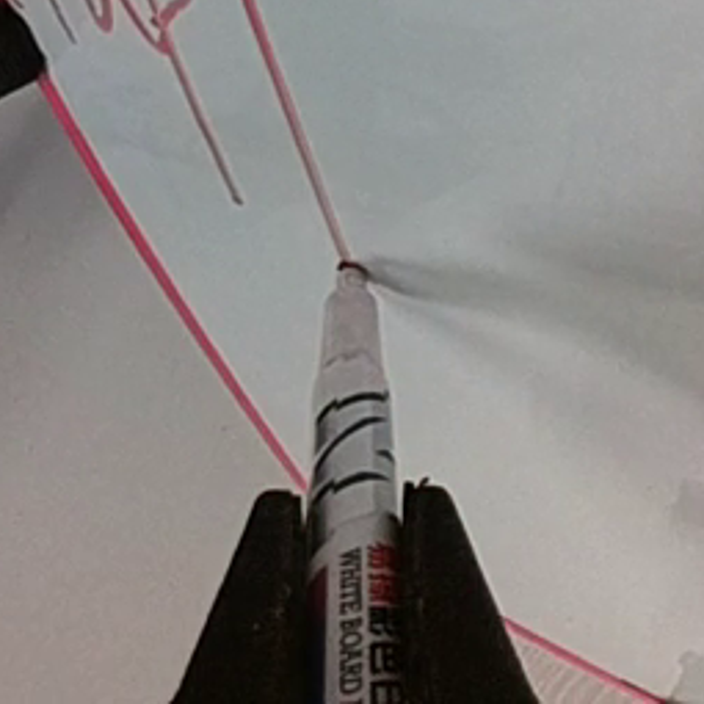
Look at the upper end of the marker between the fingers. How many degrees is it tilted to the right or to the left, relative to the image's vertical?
1° left
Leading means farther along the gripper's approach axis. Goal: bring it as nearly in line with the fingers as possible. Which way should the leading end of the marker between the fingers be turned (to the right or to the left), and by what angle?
turn it 1° right
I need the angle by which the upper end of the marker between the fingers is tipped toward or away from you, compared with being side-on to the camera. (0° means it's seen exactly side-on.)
56° away
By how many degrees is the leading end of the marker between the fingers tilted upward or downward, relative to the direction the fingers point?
15° down
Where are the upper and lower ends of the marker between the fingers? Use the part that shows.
349,263 and 356,703
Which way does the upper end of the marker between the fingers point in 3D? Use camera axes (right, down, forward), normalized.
[-0.01, -0.50, 0.87]
